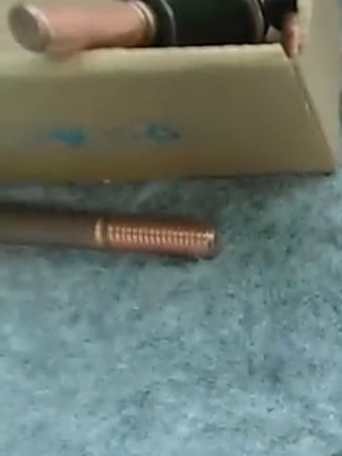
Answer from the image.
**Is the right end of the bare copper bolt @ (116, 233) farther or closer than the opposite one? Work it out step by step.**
Ends: right (220, 240); left (0, 227)
Axis, left to right (right, down, forward): (0.91, 0.03, -0.40)
Result: closer

